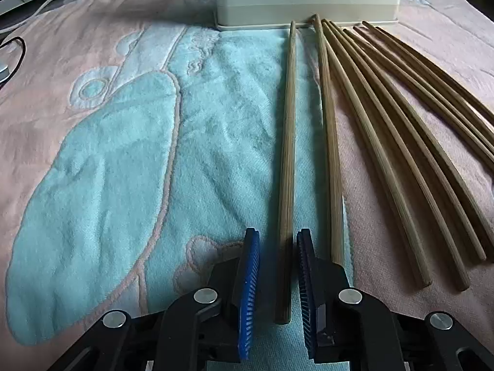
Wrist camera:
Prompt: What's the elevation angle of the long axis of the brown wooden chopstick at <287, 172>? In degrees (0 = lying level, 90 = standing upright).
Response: 1°

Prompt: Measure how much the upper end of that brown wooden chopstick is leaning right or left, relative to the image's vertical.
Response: right by 2°

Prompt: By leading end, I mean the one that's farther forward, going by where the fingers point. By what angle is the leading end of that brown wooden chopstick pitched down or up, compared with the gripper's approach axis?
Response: up by 37°

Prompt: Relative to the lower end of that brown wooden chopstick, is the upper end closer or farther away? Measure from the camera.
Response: farther away

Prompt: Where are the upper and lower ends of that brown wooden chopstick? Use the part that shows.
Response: <292, 21> and <281, 324>

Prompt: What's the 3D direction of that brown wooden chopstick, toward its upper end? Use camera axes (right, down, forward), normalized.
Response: (0.11, -0.83, 0.54)

